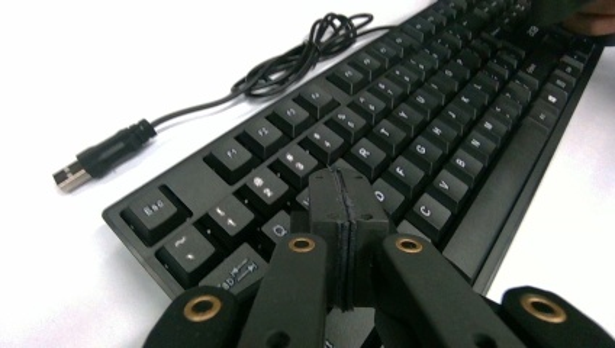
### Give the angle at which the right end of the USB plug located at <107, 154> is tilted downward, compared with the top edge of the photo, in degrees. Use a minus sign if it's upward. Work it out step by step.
Ends: right <151, 125>; left <58, 187>
Result: -33

